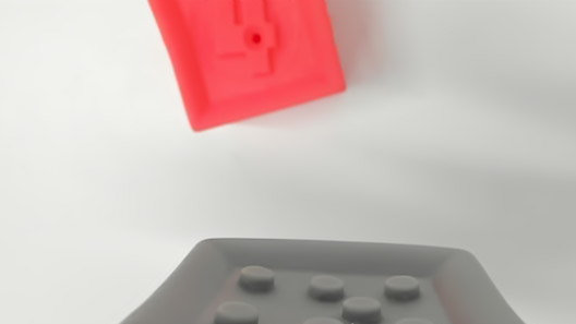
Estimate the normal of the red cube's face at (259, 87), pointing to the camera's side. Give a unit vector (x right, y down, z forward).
(-0.05, 0.07, -1.00)
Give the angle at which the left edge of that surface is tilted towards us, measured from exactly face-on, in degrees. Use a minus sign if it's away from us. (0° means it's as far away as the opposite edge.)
-6
